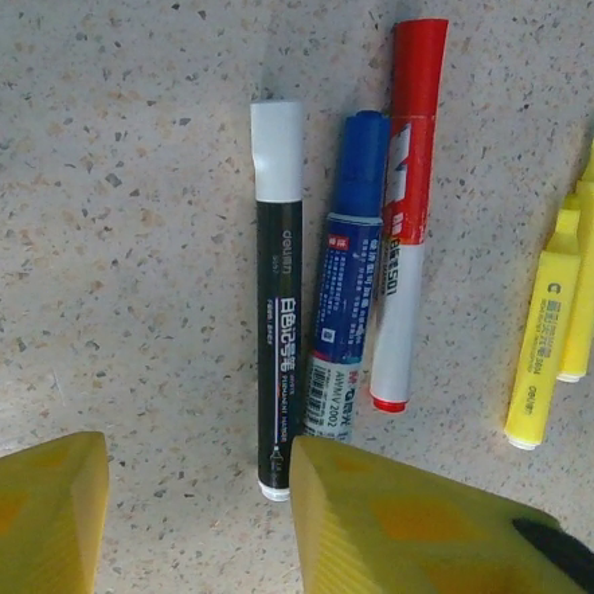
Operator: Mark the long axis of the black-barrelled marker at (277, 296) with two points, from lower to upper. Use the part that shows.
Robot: (275, 500) and (278, 99)
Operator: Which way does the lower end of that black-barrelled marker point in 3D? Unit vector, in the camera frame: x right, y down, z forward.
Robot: (-0.02, 0.94, 0.33)
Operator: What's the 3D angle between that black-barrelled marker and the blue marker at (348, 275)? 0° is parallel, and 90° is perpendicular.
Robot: 9°
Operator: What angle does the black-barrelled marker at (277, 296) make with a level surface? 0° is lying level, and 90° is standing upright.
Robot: 0°
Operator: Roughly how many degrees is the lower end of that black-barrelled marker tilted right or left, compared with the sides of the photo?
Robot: 0°
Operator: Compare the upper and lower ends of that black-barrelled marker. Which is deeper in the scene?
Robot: lower
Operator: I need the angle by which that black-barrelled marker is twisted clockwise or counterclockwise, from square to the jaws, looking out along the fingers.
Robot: counterclockwise by 2°
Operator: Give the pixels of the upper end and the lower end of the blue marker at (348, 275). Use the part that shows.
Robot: (367, 110) and (328, 438)
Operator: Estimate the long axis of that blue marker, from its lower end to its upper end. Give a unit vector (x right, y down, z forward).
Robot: (0.10, -0.97, -0.20)
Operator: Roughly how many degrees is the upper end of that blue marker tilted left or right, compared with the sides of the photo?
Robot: right by 7°
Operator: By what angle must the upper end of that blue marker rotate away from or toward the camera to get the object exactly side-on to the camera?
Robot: turn it away from the camera by 10°
